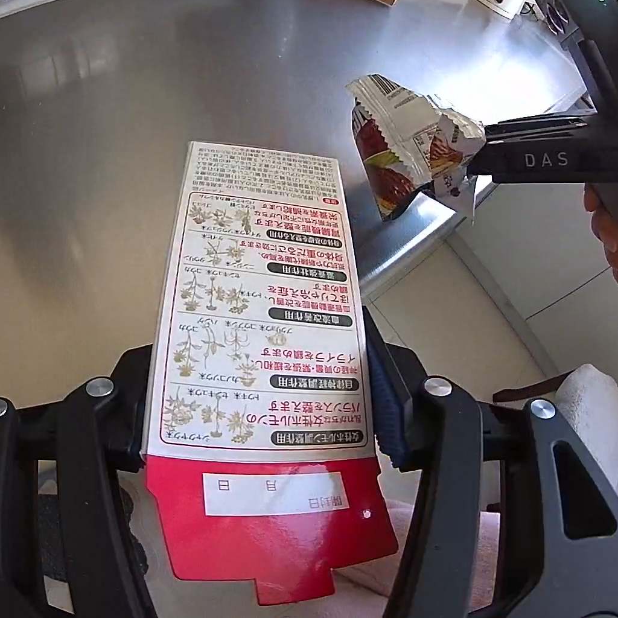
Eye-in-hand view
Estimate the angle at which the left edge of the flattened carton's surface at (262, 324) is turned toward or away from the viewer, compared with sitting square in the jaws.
9 deg toward the viewer

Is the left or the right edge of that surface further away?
the right edge

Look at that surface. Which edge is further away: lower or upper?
the upper edge

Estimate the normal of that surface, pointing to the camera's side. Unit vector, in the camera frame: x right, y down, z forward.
(0.25, -0.46, -0.85)

